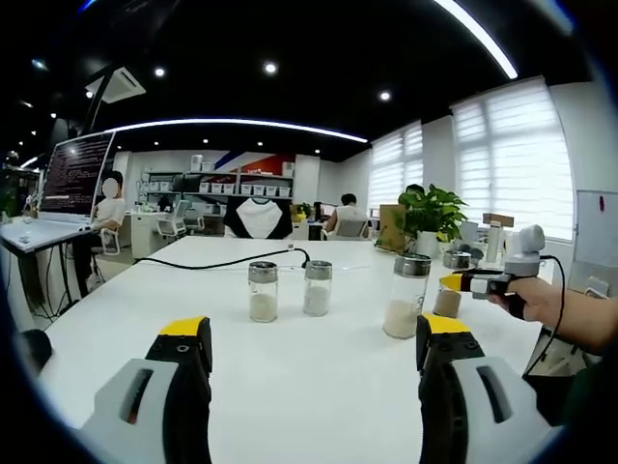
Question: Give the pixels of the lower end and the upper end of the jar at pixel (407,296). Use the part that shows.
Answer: (396,337) and (415,254)

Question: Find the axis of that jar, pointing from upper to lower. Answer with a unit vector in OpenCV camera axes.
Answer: x=-0.10, y=0.99, z=0.06

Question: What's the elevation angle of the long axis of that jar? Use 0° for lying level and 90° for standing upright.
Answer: 87 deg.

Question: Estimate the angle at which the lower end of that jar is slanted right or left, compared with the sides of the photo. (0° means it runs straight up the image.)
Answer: 13 deg left.

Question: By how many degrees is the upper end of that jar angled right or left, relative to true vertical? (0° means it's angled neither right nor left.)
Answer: 1 deg right.

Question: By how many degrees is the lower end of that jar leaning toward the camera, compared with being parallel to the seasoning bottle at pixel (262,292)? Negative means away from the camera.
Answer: 2

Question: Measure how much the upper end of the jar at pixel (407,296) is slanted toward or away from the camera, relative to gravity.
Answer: 3 deg away.

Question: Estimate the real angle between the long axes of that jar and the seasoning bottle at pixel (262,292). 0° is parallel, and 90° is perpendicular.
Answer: 4 deg.

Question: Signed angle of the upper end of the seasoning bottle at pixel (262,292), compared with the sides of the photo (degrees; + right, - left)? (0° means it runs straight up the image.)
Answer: -2

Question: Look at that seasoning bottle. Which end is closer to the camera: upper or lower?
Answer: Upper.

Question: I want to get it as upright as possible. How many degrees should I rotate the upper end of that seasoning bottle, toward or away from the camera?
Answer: Turn it 2 deg toward the camera.

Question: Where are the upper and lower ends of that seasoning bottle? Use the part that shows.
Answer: (262,261) and (264,322)

